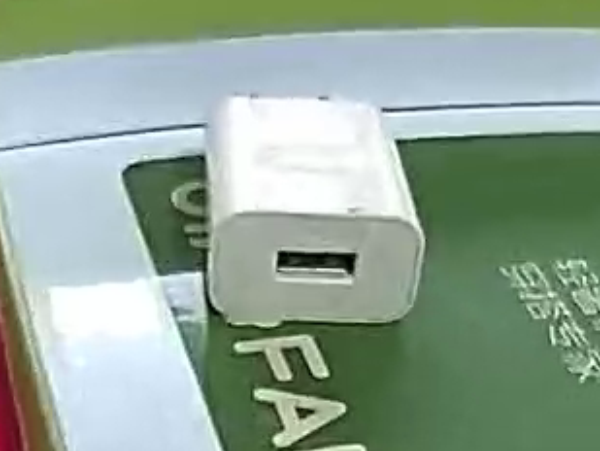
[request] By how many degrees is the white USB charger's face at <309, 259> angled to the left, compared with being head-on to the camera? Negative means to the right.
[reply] -6
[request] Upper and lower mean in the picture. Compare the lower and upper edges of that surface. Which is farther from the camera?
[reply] lower
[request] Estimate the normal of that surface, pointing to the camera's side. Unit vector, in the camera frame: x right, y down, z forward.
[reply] x=0.09, y=0.42, z=-0.90
